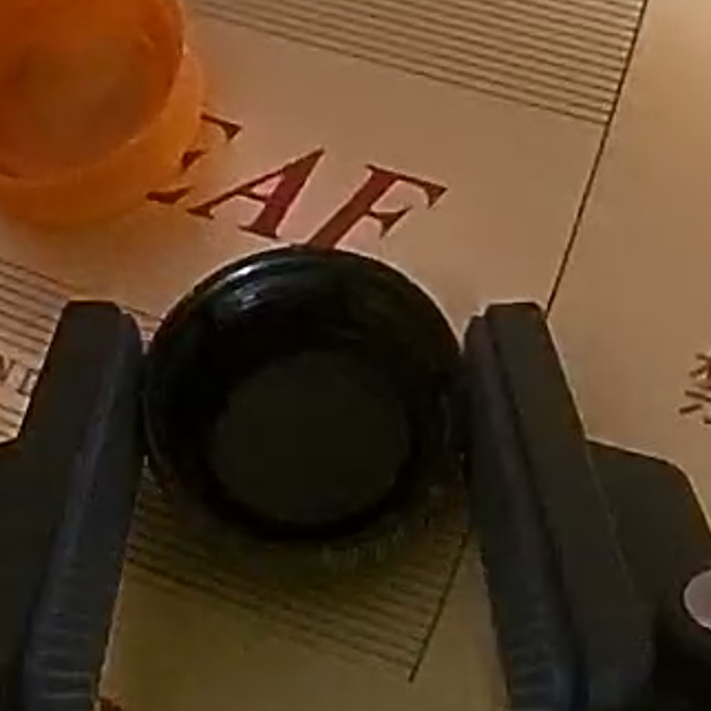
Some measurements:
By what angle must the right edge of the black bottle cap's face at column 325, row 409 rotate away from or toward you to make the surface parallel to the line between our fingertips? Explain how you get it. Normal (right, down, forward): [-0.07, -0.08, -0.99]
Line between the fingertips: [1.00, 0.00, 0.03]
Result: Turn it 6 degrees away from me.
